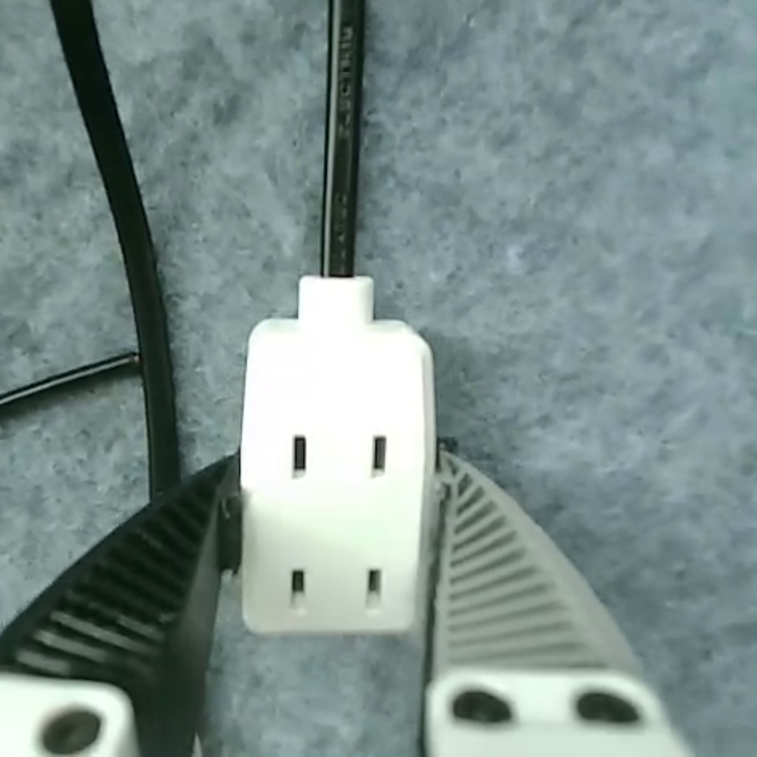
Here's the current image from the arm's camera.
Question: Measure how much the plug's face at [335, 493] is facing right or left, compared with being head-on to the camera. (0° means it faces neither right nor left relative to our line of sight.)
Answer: 0°

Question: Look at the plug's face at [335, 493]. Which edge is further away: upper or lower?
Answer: the lower edge

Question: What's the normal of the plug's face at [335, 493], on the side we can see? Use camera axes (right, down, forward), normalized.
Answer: x=0.06, y=0.19, z=-0.98

